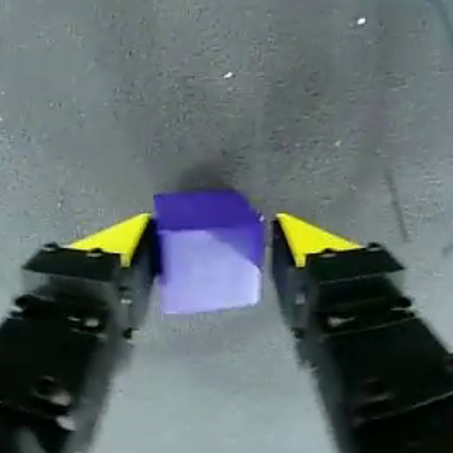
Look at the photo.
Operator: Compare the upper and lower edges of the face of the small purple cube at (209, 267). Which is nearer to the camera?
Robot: The upper edge
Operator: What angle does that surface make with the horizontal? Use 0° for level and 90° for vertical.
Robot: 9 deg
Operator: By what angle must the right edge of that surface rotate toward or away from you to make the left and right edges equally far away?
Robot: Turn it toward me by 7 deg
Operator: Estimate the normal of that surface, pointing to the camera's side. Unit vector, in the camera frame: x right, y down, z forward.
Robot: (0.14, 0.44, -0.88)
